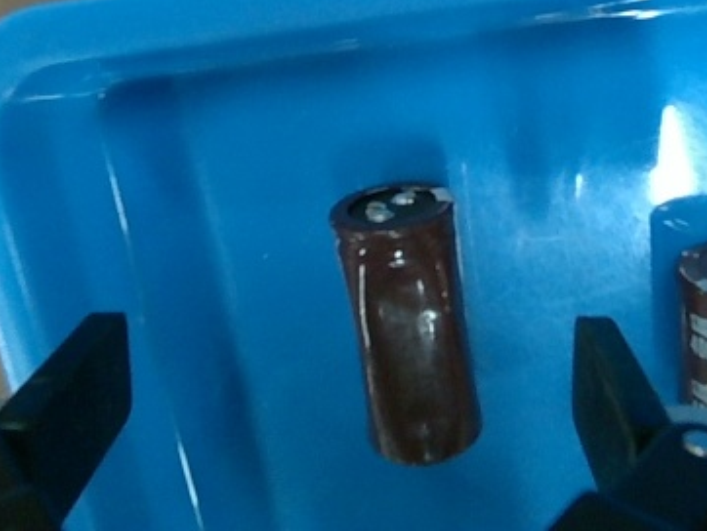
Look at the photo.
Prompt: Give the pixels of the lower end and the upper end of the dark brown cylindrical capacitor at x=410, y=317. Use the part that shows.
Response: x=432, y=463 and x=389, y=185

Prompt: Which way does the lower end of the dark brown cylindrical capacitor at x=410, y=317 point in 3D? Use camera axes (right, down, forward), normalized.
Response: x=0.16, y=0.91, z=0.38

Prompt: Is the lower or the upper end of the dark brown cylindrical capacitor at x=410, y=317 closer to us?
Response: upper

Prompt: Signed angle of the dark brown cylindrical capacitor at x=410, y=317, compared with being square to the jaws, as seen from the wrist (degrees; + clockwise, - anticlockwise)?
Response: -7

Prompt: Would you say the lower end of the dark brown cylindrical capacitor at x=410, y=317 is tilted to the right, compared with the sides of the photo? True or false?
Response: true

